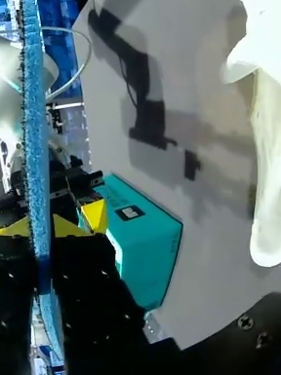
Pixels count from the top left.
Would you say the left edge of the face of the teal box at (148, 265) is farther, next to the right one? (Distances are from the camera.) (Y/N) N
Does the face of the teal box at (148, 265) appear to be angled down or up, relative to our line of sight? down
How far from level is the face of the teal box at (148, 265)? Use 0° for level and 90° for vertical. 90°
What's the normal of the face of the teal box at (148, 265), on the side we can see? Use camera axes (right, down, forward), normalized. [0.52, 0.32, -0.79]
